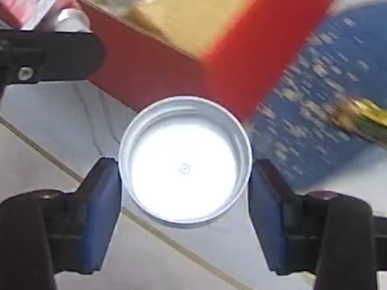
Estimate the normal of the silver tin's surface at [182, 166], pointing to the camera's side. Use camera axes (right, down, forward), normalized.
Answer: (0.12, -0.26, -0.96)
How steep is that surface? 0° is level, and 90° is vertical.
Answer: 17 deg
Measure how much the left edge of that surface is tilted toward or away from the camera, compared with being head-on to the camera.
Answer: 6 deg toward
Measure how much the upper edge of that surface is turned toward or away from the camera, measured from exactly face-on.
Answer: 13 deg away
